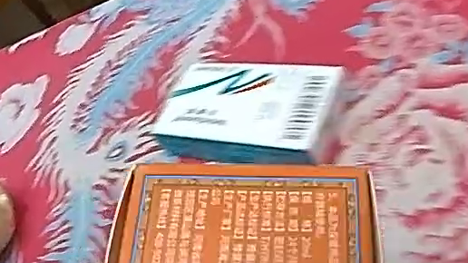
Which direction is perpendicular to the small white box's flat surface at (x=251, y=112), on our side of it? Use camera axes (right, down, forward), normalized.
x=-0.39, y=-0.60, z=-0.70

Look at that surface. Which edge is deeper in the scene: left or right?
left

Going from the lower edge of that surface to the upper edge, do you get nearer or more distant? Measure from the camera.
more distant

